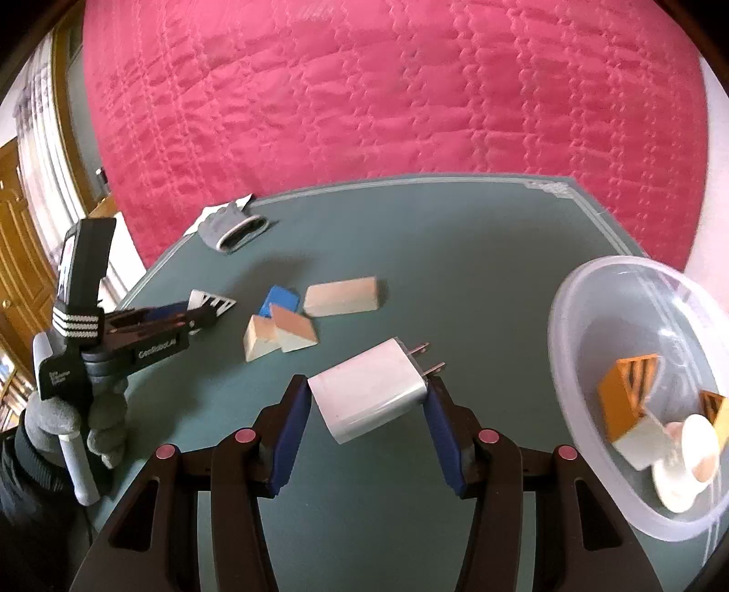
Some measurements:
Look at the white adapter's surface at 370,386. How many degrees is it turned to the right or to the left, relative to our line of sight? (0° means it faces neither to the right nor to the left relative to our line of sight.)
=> left by 8 degrees
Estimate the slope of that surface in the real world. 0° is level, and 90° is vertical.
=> 7 degrees
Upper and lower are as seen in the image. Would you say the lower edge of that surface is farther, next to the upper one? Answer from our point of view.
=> no
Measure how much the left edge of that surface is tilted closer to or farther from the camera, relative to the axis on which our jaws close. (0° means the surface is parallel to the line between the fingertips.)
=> farther by 8 degrees
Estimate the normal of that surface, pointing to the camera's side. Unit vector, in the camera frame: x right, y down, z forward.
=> [-0.14, -0.67, -0.73]
